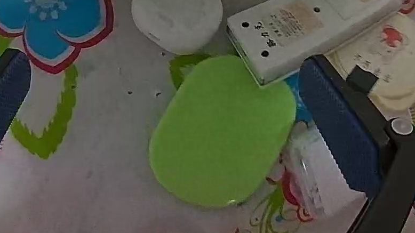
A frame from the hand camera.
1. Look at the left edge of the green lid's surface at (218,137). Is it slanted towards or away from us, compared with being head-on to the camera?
towards
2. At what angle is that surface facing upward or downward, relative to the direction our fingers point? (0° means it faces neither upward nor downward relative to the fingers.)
40° up
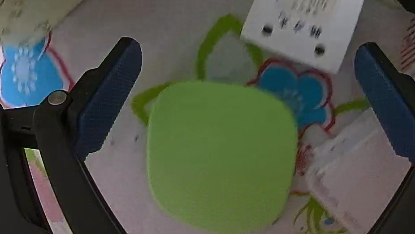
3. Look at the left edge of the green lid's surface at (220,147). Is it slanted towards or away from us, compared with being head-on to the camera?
away
